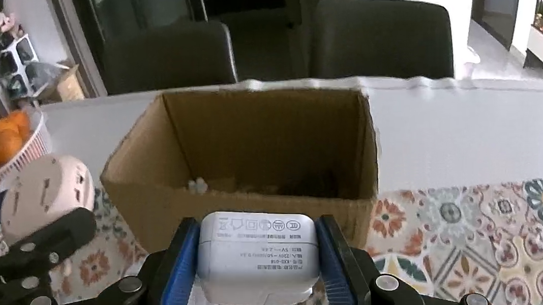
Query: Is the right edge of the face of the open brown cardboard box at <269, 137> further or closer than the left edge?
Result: Closer.
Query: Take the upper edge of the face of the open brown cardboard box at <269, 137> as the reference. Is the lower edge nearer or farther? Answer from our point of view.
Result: Farther.
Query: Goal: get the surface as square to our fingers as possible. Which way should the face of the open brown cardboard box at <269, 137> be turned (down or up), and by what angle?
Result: Turn it up by 26°.
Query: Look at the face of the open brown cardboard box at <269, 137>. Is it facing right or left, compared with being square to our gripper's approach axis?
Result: Left.
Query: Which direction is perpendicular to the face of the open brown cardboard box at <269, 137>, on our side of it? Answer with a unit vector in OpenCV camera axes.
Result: x=-0.17, y=0.66, z=-0.73
